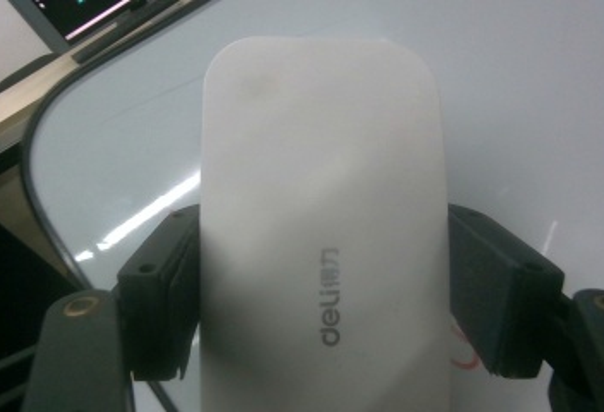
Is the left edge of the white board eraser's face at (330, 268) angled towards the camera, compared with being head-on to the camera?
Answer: Yes
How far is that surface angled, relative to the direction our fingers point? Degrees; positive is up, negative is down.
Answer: 23
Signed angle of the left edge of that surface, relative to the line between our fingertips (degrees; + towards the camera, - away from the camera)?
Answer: 3
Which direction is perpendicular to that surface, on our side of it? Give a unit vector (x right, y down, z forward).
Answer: [0.10, -0.10, -0.99]
